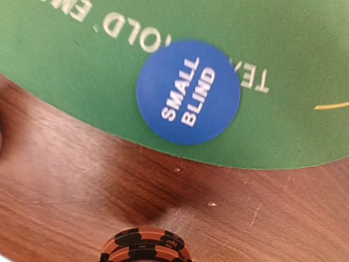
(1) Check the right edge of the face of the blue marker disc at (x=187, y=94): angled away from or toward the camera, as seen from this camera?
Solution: Away.
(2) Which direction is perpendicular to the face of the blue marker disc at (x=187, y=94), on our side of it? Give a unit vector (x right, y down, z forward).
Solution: x=0.12, y=0.20, z=-0.97
